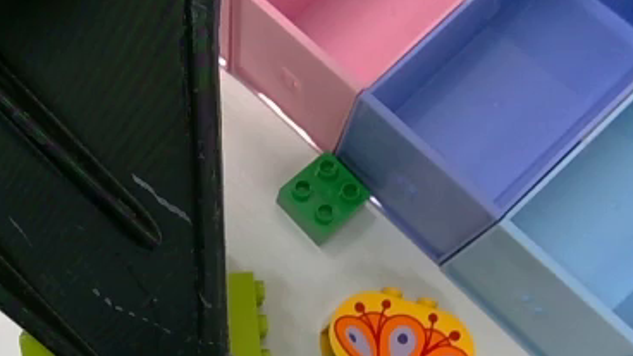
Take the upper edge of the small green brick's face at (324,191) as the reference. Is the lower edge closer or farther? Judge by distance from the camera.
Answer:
closer
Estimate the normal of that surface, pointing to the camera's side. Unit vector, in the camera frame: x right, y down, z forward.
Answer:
(0.10, -0.30, -0.95)
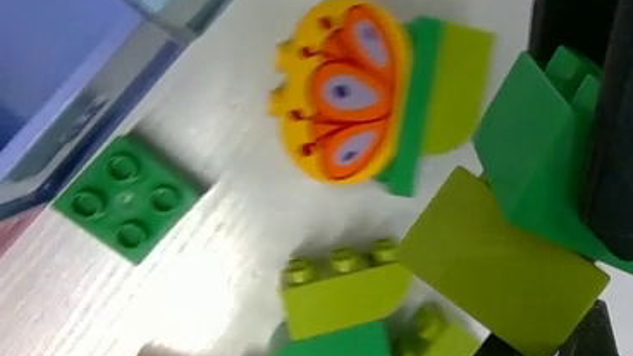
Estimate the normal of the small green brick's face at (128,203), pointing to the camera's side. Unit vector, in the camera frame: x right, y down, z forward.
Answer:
(0.10, 0.08, -0.99)
